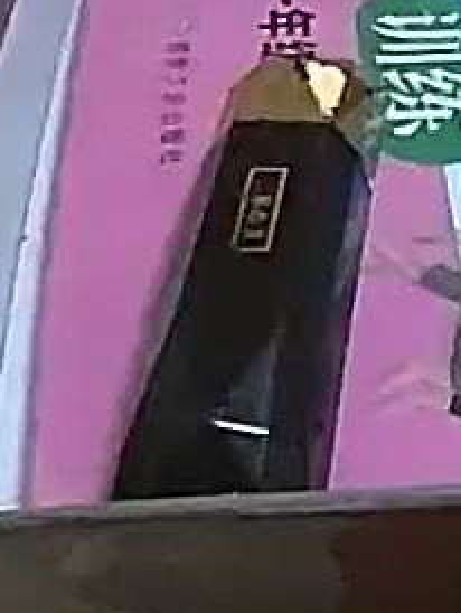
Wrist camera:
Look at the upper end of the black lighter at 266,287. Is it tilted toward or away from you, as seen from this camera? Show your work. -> Ends: upper 325,60; lower 218,518
Axis, lower to upper (right, down, forward): (0.17, -0.74, 0.65)
Result: Away.
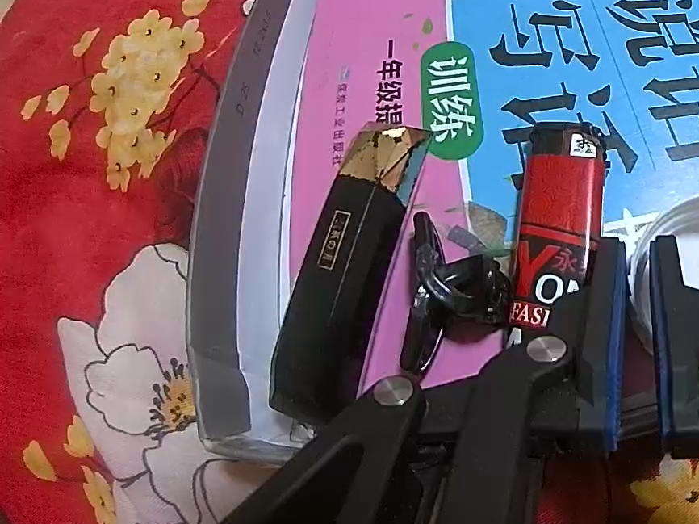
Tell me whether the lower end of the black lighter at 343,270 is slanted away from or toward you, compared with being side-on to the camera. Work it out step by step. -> Ends: lower 304,423; upper 400,120
Axis, upper to lower (right, down, forward): (-0.34, 0.91, -0.22)
Result: Toward.
